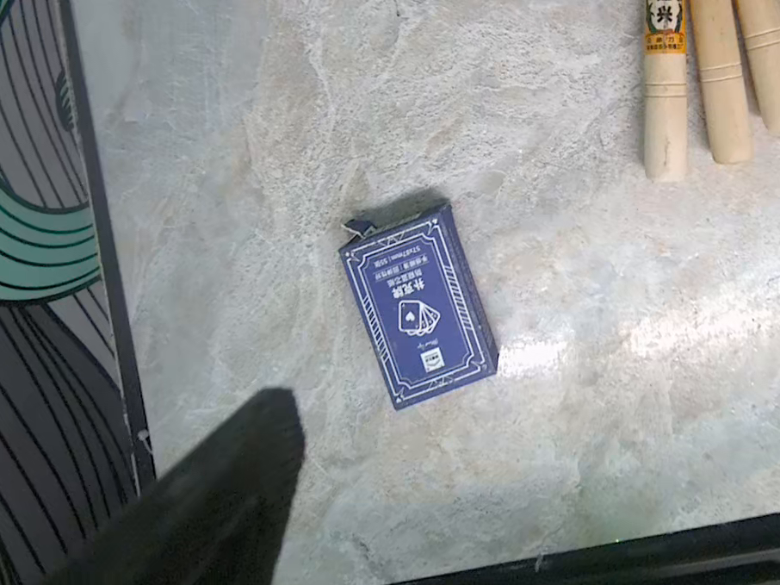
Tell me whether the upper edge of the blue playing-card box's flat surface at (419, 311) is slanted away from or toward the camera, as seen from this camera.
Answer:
Toward.
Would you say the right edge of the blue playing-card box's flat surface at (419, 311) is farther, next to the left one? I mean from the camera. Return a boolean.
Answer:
False
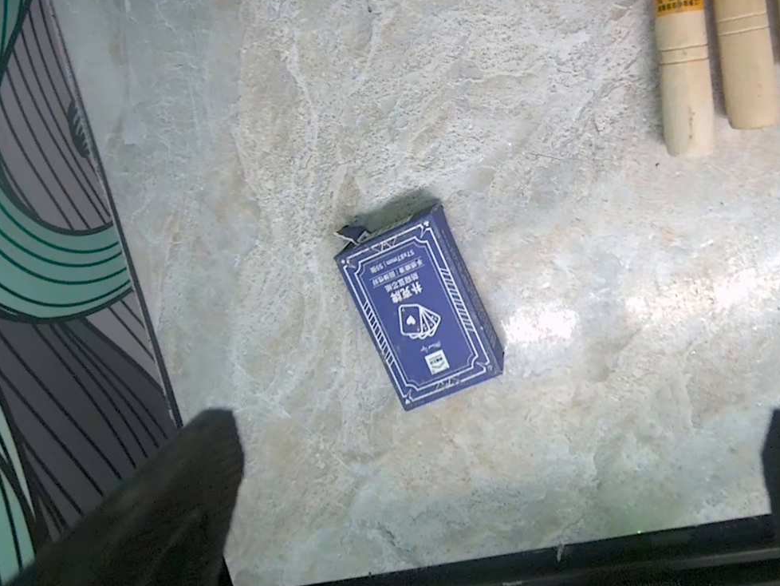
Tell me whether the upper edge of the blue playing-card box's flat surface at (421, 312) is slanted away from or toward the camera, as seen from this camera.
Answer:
Toward.
